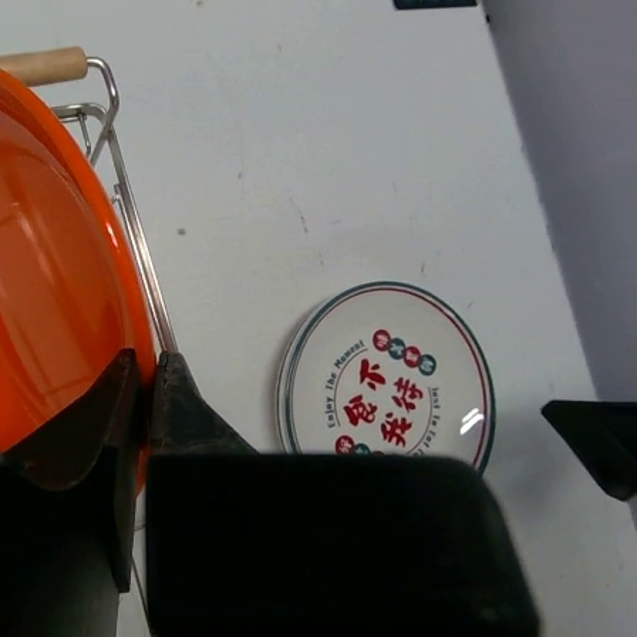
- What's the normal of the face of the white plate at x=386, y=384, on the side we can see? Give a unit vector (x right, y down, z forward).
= (0.51, -0.09, -0.85)
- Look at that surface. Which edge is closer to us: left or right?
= Left
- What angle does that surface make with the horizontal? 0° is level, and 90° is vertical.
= 1 deg
